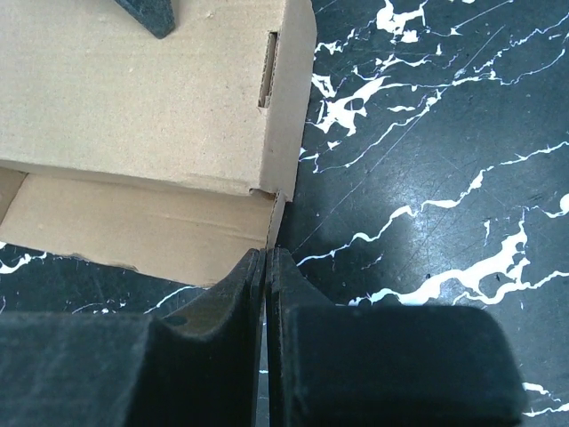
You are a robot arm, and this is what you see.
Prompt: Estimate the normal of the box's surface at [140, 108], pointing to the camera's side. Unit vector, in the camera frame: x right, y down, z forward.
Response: [-0.26, -0.04, -0.96]

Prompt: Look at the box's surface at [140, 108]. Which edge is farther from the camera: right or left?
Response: The left edge.

